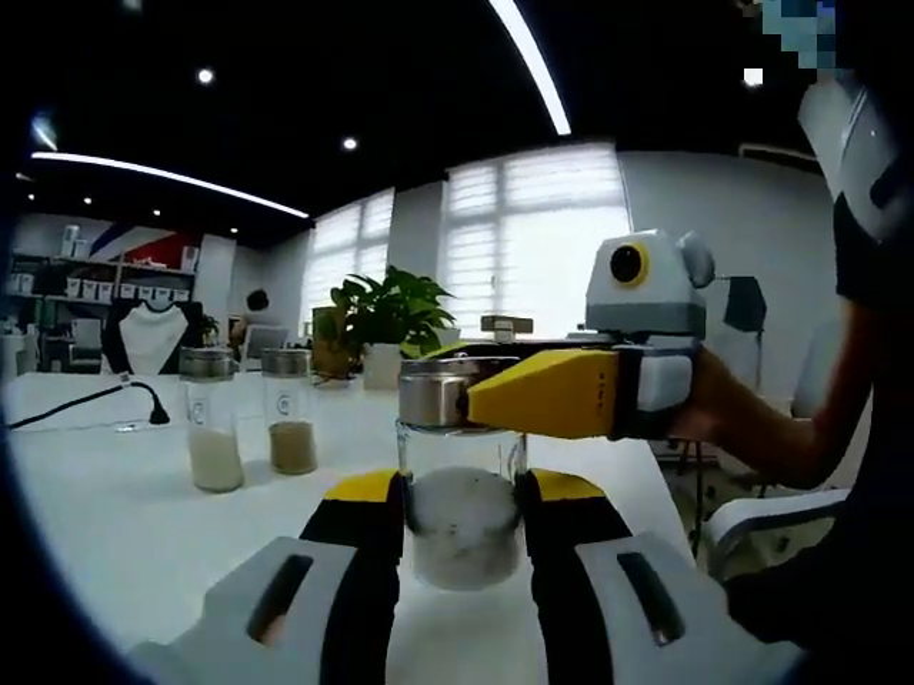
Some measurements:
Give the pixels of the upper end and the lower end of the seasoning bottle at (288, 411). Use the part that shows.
(284, 348) and (297, 473)
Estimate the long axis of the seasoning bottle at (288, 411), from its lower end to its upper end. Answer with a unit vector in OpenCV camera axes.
[0.00, -1.00, -0.03]
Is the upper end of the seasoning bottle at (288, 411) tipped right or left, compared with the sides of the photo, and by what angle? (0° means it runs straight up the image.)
6° left
